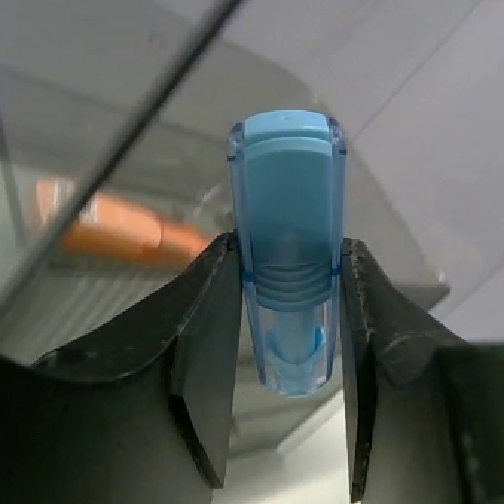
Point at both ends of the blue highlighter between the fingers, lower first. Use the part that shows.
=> [295, 396] and [288, 110]
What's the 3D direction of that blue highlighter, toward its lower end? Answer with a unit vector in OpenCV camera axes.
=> x=0.06, y=0.80, z=0.60
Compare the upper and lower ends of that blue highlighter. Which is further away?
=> The lower end.
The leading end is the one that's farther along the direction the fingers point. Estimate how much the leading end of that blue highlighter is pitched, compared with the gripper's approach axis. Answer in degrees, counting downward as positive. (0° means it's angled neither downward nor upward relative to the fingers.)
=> -70
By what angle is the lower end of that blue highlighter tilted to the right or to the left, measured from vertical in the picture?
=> To the right by 1 degree.
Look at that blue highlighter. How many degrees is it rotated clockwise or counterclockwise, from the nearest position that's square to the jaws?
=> 0 degrees.
